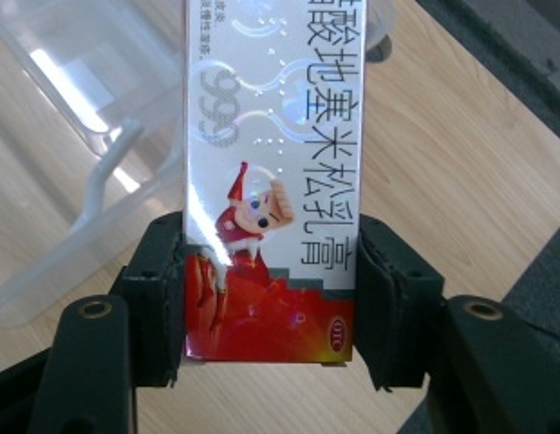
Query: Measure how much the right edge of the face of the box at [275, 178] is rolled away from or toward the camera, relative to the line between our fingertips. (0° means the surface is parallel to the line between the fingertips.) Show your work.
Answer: Normal (right, down, forward): x=0.14, y=0.05, z=-0.99
Line between the fingertips: x=0.99, y=0.01, z=0.14
Result: 0 deg
